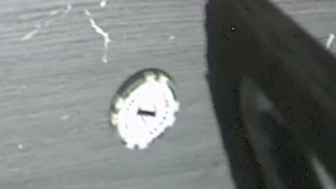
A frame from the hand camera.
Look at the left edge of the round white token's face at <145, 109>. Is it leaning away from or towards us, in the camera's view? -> towards us
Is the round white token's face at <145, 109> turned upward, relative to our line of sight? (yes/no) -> no
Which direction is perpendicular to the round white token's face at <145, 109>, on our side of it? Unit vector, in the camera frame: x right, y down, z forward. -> x=0.54, y=0.60, z=-0.59
